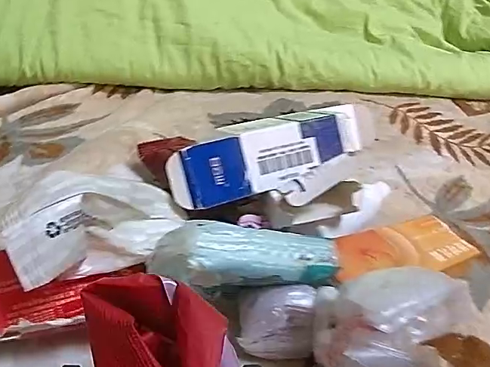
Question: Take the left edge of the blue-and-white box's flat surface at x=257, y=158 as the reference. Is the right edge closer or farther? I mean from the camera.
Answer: farther

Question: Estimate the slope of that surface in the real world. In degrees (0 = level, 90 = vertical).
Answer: 57 deg

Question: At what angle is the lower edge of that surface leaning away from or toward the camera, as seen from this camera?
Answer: 7 deg toward the camera

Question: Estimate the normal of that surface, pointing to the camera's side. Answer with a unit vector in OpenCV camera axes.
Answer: [0.41, -0.07, -0.91]

